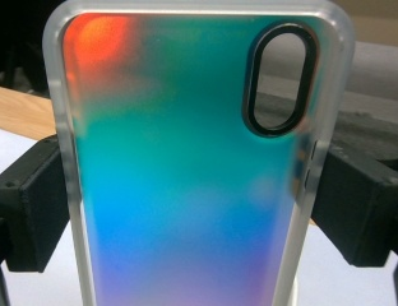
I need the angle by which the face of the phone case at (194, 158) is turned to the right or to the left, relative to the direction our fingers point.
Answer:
to the left by 1°
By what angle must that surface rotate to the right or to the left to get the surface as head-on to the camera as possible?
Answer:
turn it to the left by 5°
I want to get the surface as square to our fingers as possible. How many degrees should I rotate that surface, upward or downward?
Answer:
turn it upward by 4°
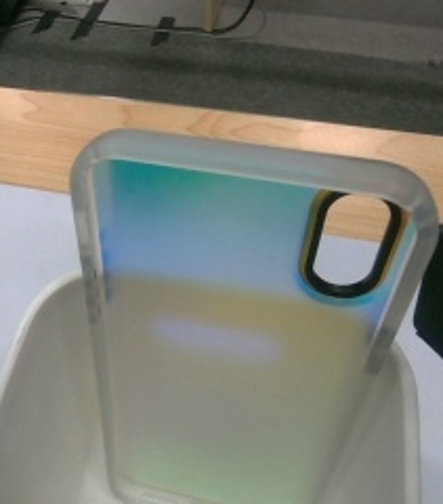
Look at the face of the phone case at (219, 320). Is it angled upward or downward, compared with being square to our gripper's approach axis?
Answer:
downward
